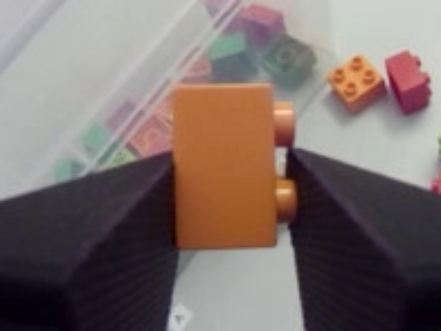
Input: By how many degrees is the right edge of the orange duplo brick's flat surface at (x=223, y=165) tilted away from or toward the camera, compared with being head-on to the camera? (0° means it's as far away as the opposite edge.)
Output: away by 1 degree
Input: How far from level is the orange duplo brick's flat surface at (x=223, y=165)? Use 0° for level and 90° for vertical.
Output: 36 degrees
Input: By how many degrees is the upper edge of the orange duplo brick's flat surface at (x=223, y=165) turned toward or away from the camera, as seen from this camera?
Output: toward by 1 degree
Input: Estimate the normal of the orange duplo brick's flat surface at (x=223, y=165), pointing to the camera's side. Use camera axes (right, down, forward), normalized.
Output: (0.00, 0.01, -1.00)
